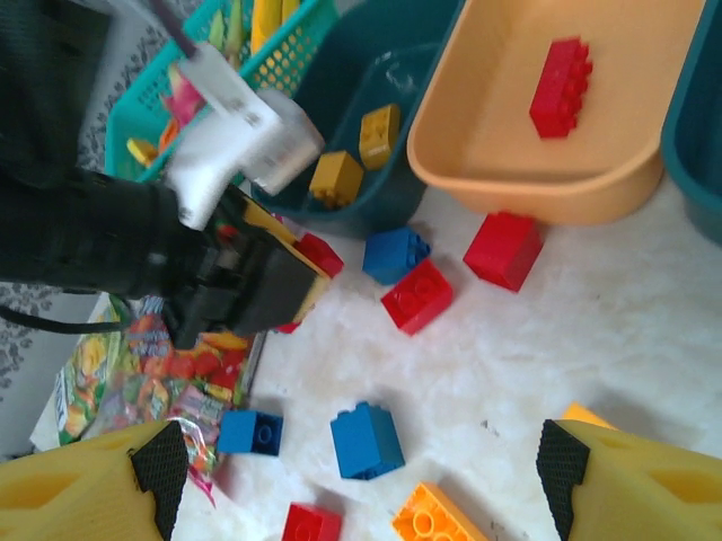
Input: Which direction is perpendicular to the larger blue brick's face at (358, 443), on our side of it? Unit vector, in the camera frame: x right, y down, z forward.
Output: x=-0.55, y=-0.40, z=-0.73
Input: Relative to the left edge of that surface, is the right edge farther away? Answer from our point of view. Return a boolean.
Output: False
